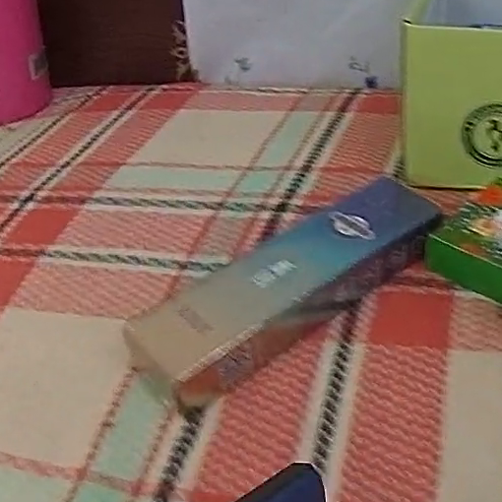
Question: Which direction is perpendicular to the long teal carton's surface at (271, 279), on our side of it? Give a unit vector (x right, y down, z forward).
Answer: [-0.11, -0.78, -0.61]

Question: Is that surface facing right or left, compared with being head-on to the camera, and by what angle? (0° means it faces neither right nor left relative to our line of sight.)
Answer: left by 9°

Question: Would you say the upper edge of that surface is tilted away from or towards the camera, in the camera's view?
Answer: away

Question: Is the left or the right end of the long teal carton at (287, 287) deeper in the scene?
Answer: right

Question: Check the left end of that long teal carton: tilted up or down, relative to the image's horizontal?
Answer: down

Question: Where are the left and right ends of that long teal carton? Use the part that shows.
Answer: (146, 385) and (431, 193)

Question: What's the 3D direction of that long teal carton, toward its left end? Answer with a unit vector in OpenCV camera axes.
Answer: [-0.77, 0.46, -0.44]

